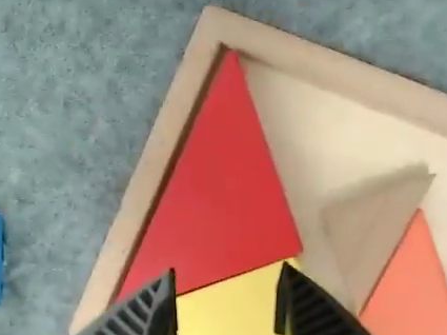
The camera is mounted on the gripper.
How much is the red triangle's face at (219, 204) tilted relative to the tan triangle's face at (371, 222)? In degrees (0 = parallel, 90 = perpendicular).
0 degrees
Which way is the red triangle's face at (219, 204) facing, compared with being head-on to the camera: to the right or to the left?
to the left
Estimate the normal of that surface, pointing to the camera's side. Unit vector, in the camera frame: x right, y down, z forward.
(-0.21, -0.13, -0.97)
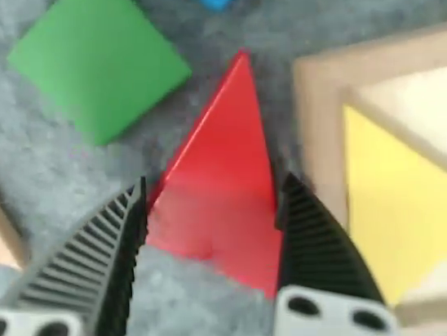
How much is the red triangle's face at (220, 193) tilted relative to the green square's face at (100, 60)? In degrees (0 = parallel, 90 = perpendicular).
3 degrees
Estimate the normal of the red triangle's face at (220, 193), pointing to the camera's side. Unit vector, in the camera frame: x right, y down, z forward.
(0.09, 0.50, -0.86)
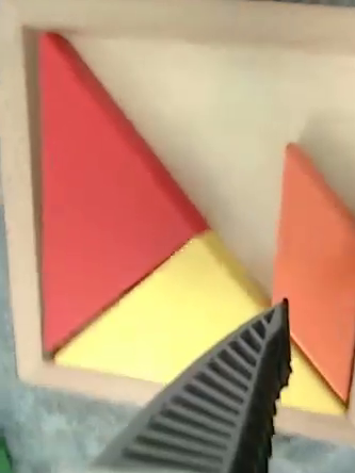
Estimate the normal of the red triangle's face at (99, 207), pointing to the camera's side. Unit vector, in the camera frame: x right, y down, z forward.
(-0.47, 0.17, -0.87)
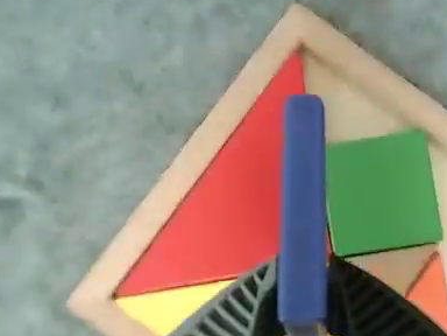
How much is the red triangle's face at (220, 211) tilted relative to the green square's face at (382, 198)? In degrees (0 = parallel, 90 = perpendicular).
1 degree
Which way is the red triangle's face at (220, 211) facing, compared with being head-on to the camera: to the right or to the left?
to the left
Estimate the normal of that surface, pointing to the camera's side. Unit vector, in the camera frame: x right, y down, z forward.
(-0.22, -0.17, -0.96)
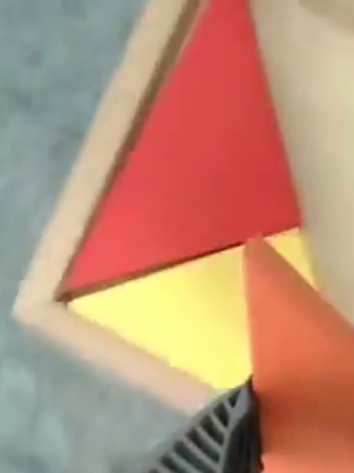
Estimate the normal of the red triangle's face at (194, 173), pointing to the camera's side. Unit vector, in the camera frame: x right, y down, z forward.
(-0.35, -0.07, -0.93)
